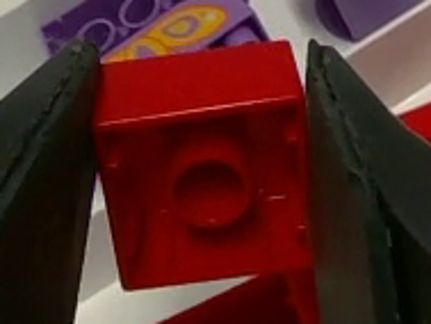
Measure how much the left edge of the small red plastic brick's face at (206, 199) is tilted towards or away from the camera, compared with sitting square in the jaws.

towards by 3°

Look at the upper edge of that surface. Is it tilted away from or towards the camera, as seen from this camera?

towards

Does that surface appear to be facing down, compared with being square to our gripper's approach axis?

no

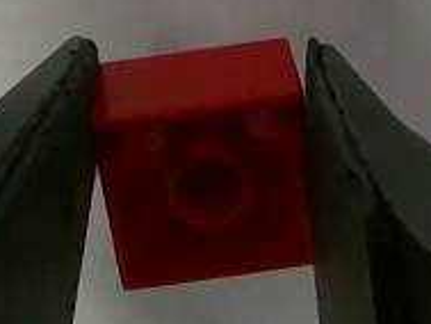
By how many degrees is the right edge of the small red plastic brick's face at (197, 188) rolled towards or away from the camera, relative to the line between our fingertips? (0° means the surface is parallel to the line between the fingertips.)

away by 4°

